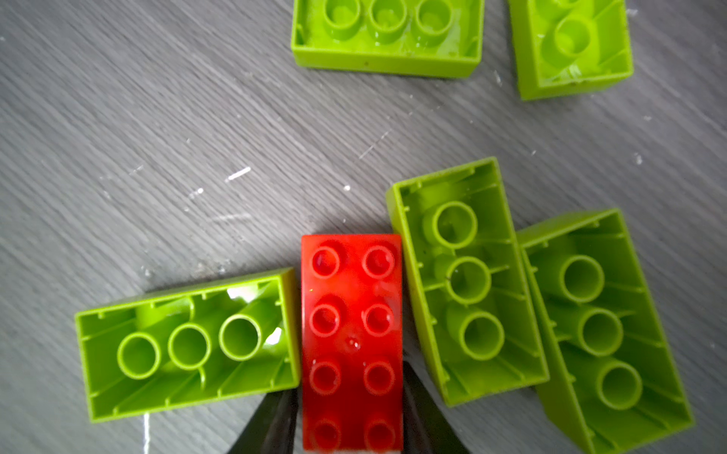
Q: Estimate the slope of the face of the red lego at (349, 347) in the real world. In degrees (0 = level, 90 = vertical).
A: 2 deg
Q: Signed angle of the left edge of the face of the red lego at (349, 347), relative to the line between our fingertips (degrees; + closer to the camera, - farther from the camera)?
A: -1
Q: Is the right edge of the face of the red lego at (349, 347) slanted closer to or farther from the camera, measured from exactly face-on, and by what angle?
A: 0 deg
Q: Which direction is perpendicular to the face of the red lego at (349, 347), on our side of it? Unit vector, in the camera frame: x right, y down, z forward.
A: [0.05, -0.04, -1.00]
